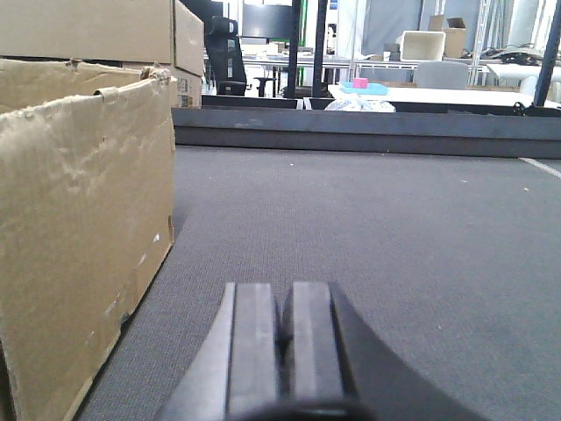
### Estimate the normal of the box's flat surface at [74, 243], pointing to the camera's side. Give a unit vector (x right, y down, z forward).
x=1.00, y=0.08, z=0.00

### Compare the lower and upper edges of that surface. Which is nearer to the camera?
upper

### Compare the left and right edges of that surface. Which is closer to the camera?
left

